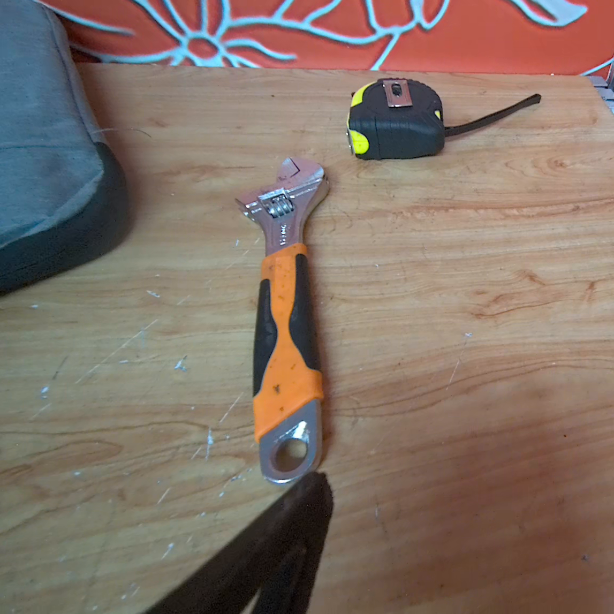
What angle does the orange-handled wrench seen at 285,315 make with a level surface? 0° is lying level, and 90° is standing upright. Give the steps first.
Ends: upper 280,155; lower 290,481
Axis, lower to upper (right, down, forward): [-0.06, -0.78, 0.62]
Up: [-0.28, -0.59, -0.76]
Result: 0 degrees
